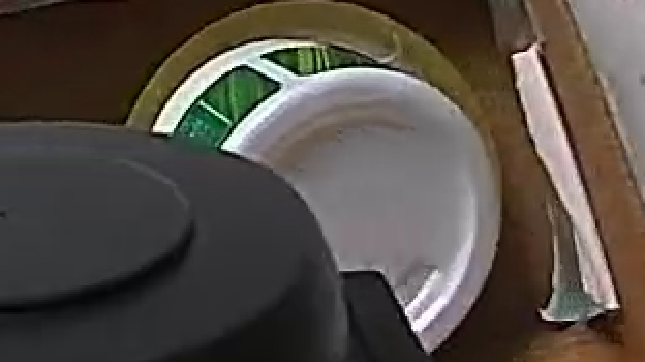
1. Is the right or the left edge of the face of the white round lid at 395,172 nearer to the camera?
The left edge
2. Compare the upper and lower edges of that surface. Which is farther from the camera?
The lower edge
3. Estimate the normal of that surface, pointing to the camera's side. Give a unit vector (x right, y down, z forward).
x=0.21, y=0.28, z=-0.94
